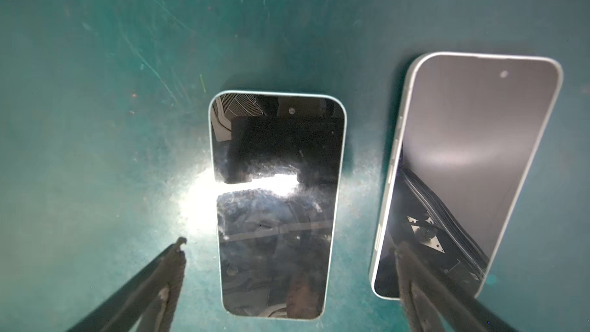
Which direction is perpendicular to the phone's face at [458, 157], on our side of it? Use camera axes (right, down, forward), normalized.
(0.00, 0.42, -0.91)
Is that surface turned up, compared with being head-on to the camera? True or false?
false
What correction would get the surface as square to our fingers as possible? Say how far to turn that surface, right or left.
turn it right by 2°
